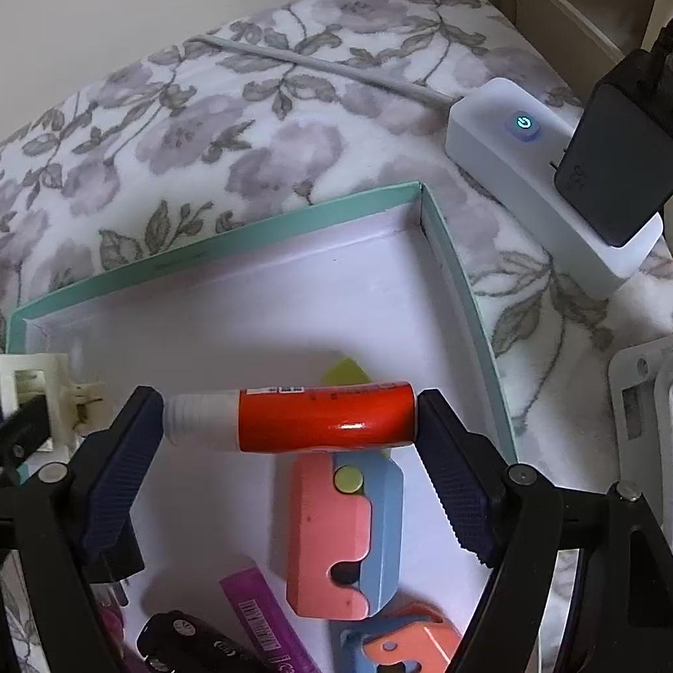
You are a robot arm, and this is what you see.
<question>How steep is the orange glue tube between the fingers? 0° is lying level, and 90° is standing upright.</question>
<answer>10°.</answer>
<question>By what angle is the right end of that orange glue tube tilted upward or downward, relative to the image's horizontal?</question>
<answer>2° up.</answer>
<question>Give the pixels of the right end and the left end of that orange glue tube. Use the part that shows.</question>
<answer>415,412 and 163,420</answer>
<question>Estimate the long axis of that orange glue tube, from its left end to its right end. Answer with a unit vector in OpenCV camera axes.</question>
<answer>x=1.00, y=-0.06, z=0.05</answer>
